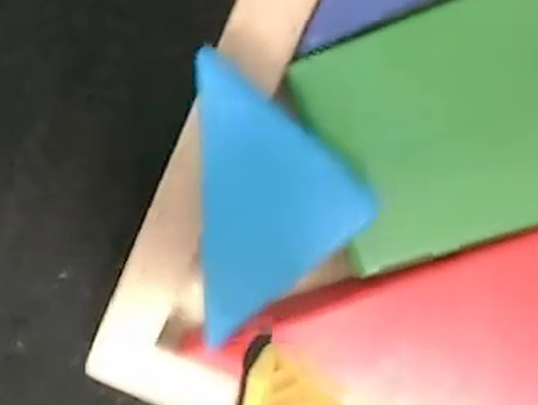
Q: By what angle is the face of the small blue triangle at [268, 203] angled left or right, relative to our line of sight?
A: left by 3°
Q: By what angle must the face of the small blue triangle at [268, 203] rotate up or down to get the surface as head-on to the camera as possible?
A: turn it up by 16°
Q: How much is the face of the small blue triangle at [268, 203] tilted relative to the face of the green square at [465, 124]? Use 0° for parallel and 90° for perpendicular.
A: 5°
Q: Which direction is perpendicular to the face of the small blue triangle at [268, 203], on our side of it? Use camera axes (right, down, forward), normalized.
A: (-0.05, 0.28, -0.96)
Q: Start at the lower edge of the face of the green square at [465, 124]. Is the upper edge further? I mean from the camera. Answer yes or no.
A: no
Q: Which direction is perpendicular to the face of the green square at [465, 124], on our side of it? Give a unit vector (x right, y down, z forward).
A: (0.04, 0.25, -0.97)
